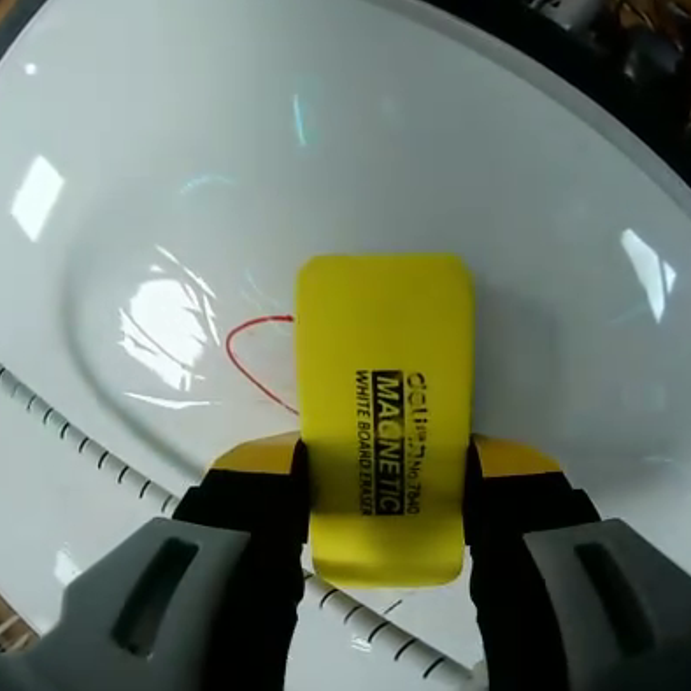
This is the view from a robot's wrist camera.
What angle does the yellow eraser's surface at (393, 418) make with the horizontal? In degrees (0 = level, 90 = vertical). 2°.
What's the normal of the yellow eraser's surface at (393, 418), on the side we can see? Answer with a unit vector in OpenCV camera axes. [-0.11, 0.06, -0.99]
